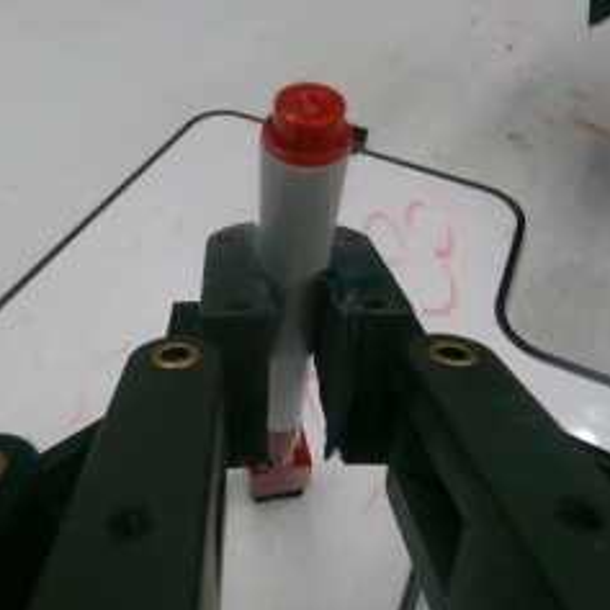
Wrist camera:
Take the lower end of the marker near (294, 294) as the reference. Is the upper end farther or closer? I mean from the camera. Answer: Closer
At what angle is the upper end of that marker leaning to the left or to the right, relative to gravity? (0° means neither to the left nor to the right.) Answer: 3 degrees left
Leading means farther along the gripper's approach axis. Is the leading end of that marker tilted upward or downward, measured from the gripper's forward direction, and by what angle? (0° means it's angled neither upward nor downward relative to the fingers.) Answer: 65 degrees down
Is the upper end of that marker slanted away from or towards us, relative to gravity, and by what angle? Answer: 7 degrees away
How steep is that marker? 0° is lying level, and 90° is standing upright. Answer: 82 degrees
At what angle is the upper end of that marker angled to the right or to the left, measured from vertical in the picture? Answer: 4 degrees right
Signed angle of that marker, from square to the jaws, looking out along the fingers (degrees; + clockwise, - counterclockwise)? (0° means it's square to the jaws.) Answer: 0
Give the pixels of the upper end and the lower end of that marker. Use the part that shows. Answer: (307, 83) and (281, 500)
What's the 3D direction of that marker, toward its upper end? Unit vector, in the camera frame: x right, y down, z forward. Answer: (0.06, -0.74, -0.67)
